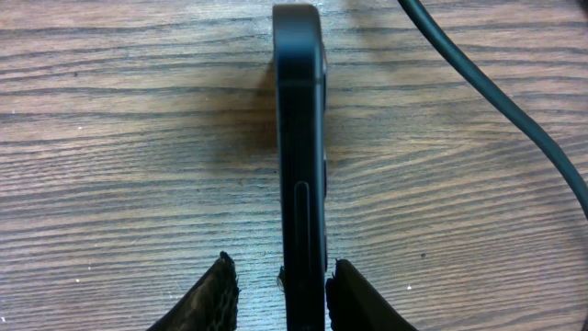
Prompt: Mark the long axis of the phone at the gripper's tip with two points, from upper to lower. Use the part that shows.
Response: (295, 4) and (308, 330)

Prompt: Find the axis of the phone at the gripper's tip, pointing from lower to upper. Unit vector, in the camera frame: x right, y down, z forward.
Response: x=-0.04, y=-0.98, z=-0.18

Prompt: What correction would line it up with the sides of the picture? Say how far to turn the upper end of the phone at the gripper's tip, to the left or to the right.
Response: turn it 2 deg right

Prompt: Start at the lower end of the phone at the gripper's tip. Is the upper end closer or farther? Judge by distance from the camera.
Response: closer

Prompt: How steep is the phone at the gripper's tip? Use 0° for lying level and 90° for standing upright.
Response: 5 deg

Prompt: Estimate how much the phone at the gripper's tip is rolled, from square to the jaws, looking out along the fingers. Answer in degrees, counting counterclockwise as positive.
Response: 3

